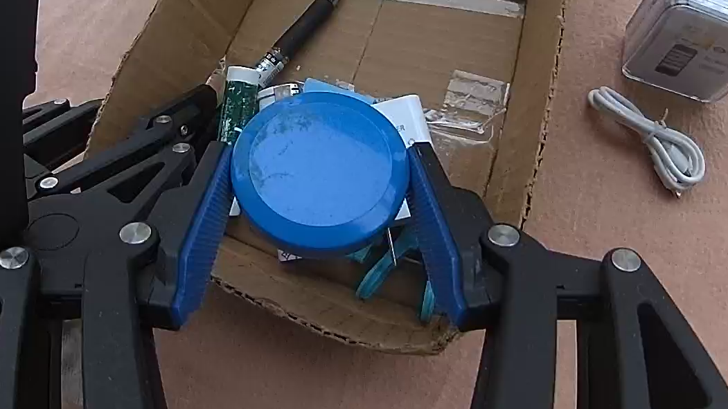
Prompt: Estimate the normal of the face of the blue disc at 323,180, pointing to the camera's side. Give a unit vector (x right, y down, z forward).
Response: (0.08, -0.29, -0.95)

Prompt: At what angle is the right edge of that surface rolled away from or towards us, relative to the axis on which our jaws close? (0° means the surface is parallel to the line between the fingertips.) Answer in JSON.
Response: {"direction": "towards", "degrees": 1}

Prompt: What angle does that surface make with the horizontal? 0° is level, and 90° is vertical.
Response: 16°

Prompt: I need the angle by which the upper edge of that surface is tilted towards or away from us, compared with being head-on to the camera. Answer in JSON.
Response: {"direction": "away", "degrees": 20}

